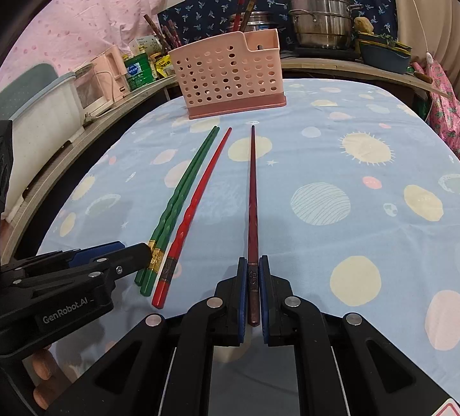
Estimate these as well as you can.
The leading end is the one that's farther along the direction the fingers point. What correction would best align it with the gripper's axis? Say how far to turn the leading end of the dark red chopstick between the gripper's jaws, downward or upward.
turn it down by 34 degrees
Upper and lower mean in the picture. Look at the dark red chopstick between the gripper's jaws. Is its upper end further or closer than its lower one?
further
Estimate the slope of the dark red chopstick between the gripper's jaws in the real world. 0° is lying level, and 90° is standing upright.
2 degrees
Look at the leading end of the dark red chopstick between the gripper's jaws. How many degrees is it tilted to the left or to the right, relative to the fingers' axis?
0 degrees
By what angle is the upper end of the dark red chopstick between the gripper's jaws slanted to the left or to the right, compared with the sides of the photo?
0 degrees
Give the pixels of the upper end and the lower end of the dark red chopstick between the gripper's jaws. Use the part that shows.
(x=252, y=125) and (x=253, y=326)
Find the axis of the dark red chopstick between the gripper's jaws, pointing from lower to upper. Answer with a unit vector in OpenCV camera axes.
x=0.08, y=-0.73, z=0.68
